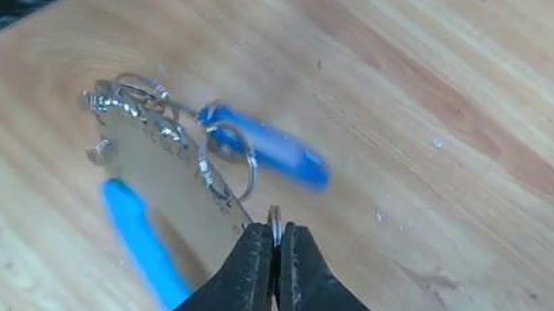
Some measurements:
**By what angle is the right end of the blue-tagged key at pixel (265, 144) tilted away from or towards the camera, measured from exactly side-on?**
8 deg towards

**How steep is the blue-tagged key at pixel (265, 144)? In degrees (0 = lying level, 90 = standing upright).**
2 deg

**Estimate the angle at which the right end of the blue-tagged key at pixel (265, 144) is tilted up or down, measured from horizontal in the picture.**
28 deg down

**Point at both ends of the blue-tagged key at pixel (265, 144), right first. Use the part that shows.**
(330, 179) and (199, 110)

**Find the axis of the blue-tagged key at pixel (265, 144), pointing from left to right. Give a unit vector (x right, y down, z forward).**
x=0.88, y=0.47, z=-0.10

